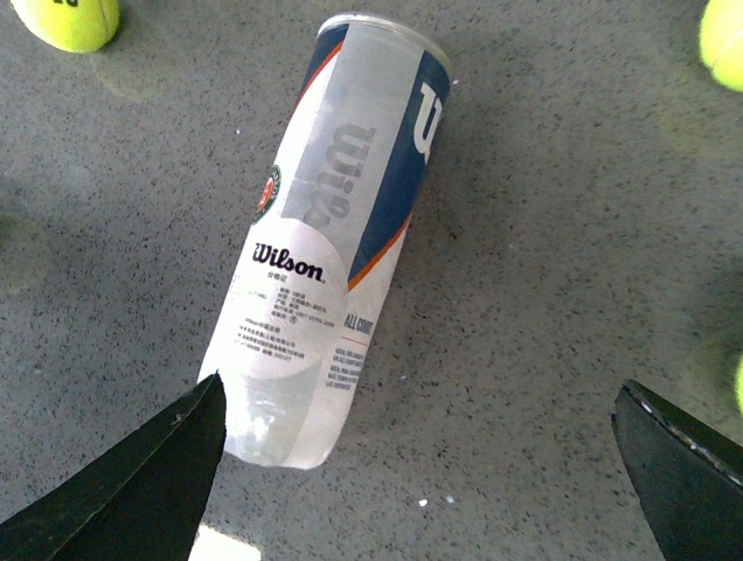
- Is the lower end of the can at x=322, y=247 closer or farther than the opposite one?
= closer
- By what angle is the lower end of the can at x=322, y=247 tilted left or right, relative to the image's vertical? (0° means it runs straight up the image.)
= 18 deg left
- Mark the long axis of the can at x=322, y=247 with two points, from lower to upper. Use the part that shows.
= x=253, y=463 and x=395, y=23
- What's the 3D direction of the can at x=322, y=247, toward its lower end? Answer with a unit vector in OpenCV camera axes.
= [-0.29, 0.95, -0.14]
